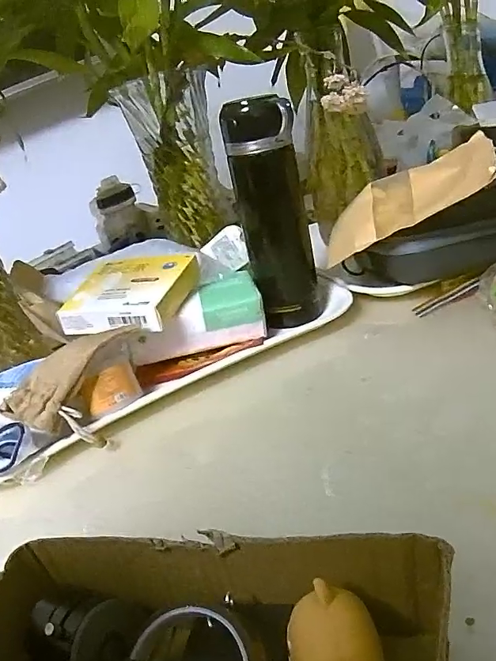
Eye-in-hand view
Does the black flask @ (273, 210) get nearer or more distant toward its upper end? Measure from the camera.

nearer

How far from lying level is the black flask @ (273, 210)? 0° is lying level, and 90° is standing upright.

88°

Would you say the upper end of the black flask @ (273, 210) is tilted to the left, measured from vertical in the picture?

yep

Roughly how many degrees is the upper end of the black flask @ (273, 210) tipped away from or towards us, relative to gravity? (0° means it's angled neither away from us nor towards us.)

away by 1°

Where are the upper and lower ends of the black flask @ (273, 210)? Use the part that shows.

(250, 96) and (297, 326)

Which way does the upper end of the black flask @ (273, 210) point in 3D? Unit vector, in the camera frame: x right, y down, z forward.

[-0.23, -0.89, -0.40]

